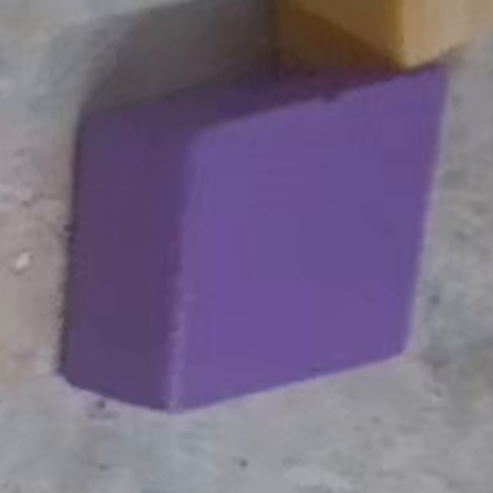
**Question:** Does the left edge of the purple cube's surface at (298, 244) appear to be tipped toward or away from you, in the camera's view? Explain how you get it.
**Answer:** Normal (right, down, forward): (0.72, 0.20, -0.66)
Result: toward

